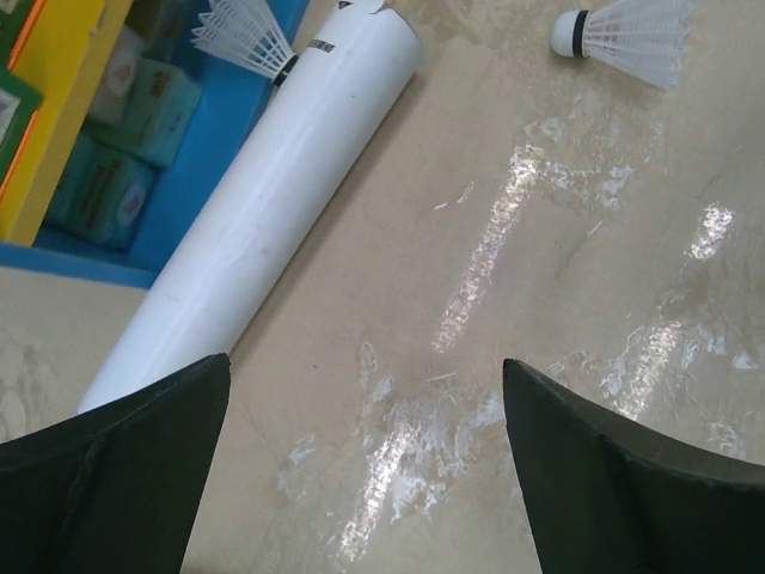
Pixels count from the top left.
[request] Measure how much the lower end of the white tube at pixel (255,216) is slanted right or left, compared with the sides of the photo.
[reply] 35° left
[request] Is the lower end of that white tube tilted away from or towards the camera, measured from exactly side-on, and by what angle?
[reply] 4° away from the camera
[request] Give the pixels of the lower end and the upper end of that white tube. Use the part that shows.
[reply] (111,427) and (397,13)
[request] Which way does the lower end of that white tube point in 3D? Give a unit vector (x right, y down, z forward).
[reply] x=-0.58, y=0.82, z=0.03
